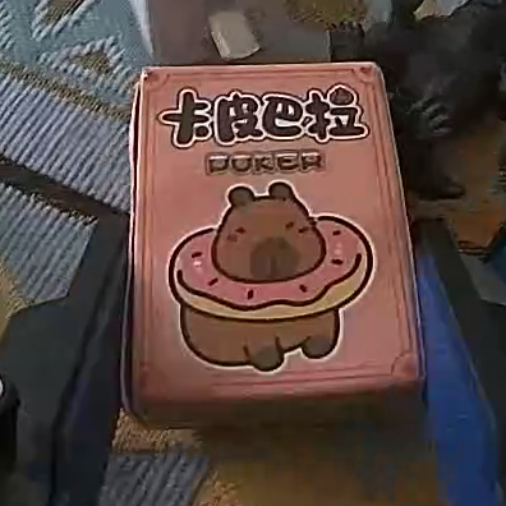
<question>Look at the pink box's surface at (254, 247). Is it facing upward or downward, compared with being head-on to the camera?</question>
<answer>Up</answer>
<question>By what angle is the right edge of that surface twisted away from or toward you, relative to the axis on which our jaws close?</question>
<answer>Toward by 2 degrees</answer>
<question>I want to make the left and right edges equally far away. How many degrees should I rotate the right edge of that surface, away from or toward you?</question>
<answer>Turn it away from me by 2 degrees</answer>
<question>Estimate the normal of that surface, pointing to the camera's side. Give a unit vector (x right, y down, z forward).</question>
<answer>[-0.04, -0.36, -0.93]</answer>
